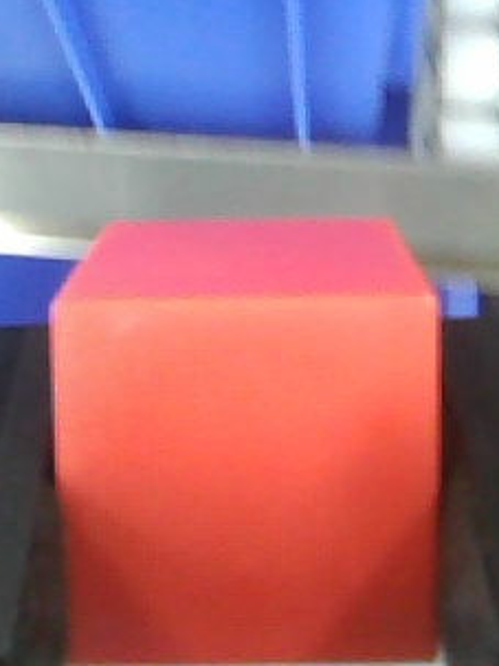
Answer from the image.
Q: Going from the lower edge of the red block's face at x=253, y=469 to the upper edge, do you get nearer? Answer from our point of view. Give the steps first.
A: Normal (right, down, forward): [0.01, 0.45, -0.89]
Result: Yep.
